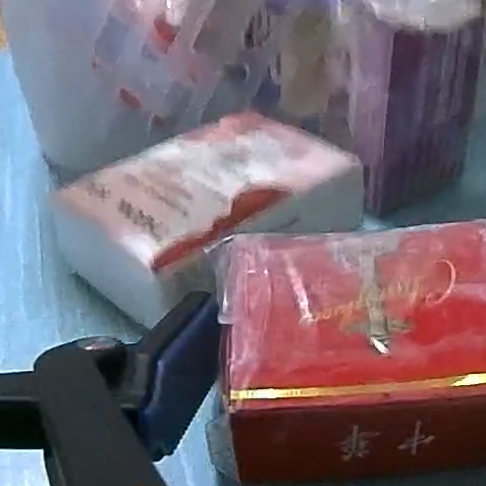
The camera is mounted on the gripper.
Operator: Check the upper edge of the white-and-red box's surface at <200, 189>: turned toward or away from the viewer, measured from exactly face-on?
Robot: Away.
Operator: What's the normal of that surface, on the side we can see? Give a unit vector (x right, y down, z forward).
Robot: (-0.04, -0.79, -0.61)
